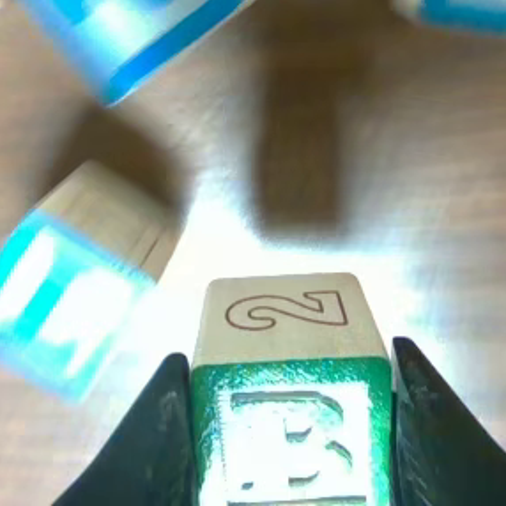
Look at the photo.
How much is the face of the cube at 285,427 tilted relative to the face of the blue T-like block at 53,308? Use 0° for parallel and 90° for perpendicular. 10°.
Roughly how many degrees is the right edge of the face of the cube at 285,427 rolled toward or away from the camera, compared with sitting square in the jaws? Away by 1°.
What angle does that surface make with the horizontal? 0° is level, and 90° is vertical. 13°.
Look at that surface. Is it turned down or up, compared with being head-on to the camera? Down.
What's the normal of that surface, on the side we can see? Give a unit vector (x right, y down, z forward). x=-0.02, y=0.27, z=-0.96
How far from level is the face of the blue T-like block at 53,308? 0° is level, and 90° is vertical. 3°.
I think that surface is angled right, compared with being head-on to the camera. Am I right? Nope.
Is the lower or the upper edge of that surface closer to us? Upper.
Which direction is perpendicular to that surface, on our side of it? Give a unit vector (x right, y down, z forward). x=-0.08, y=0.43, z=-0.90
